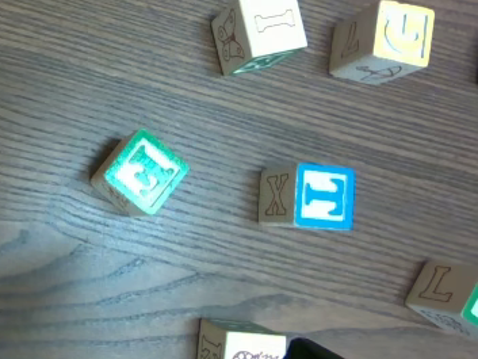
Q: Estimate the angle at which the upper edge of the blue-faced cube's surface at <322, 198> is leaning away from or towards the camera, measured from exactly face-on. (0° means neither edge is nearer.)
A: 5 degrees away from the camera
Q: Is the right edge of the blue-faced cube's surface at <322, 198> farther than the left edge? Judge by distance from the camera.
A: yep
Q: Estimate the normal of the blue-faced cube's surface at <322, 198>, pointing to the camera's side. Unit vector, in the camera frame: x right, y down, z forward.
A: (0.48, -0.11, -0.87)
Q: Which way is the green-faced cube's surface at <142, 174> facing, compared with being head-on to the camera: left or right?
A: right
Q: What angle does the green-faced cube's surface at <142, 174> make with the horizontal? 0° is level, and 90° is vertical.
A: 2 degrees
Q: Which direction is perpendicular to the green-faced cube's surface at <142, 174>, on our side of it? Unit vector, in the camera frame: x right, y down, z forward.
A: (0.46, -0.09, -0.88)
